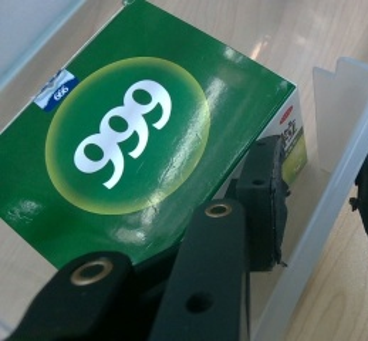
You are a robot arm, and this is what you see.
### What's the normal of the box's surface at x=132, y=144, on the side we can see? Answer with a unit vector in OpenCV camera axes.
x=-0.40, y=-0.27, z=-0.88

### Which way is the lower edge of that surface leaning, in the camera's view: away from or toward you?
Toward

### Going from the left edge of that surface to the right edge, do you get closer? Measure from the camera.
Yes

